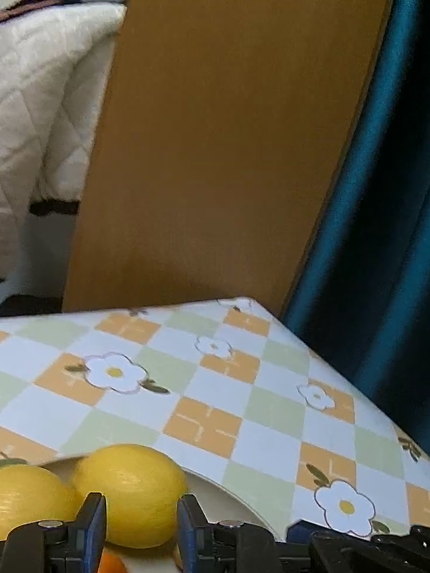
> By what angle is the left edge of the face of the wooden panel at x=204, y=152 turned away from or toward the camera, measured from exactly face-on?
toward by 5°
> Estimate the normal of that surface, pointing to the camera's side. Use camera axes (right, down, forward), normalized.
(0.10, 0.41, -0.91)
